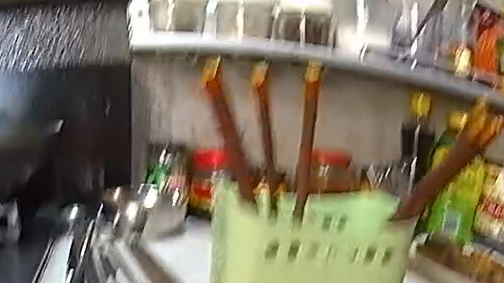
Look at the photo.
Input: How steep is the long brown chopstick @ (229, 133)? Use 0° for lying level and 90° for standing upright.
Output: 53°
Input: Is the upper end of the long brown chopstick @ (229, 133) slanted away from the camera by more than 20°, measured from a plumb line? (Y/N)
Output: N
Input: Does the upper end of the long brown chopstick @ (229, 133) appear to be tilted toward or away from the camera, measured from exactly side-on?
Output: toward
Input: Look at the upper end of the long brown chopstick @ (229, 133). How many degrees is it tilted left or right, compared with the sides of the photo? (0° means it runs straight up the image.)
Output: 17° left
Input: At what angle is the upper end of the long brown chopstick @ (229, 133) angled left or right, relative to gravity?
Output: 17° left
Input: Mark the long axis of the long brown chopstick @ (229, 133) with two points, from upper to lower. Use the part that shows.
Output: (204, 60) and (251, 207)
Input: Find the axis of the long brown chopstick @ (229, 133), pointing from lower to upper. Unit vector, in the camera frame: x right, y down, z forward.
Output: x=-0.17, y=-0.75, z=-0.64
